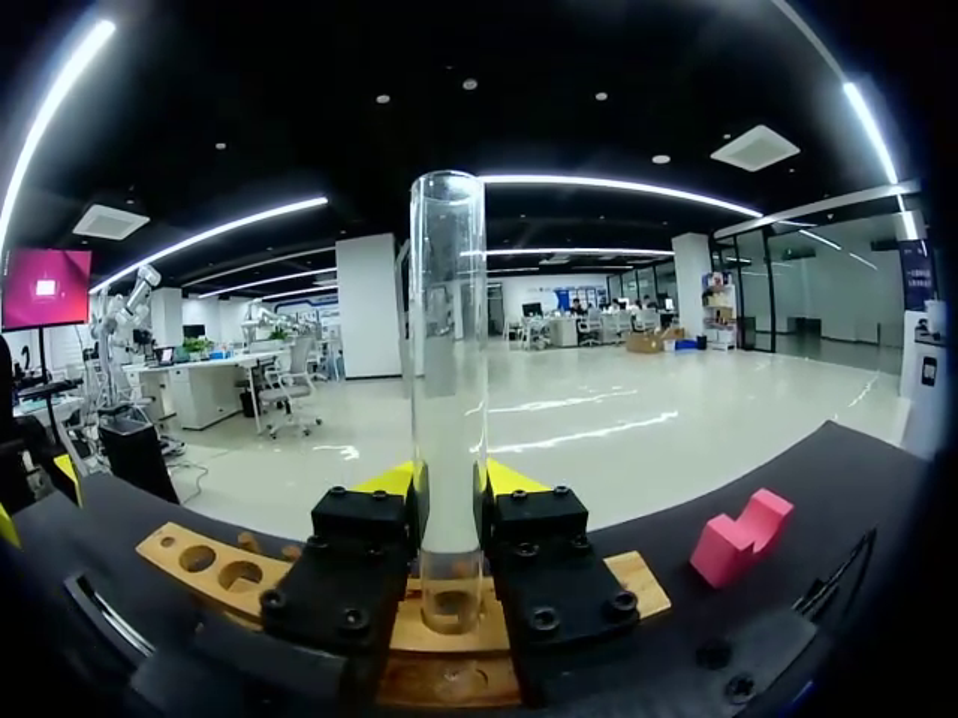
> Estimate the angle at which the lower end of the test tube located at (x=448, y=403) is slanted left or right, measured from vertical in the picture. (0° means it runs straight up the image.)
1° left
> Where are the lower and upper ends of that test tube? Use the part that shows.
(x=448, y=632) and (x=453, y=171)
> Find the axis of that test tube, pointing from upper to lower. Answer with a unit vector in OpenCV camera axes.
x=-0.01, y=1.00, z=0.00
